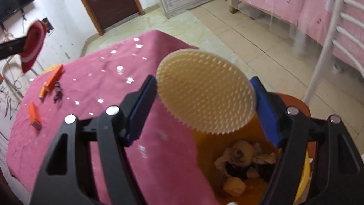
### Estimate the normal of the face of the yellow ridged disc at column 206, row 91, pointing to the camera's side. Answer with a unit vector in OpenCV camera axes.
[-0.37, 0.46, -0.81]

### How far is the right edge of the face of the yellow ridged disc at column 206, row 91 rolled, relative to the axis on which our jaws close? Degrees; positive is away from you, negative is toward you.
-15

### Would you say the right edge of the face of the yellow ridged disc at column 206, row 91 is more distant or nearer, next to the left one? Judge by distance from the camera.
Nearer.

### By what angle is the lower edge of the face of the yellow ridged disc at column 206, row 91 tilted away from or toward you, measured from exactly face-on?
Away from me by 25°.

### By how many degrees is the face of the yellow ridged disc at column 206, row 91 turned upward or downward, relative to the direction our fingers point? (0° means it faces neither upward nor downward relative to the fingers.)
Upward by 8°.

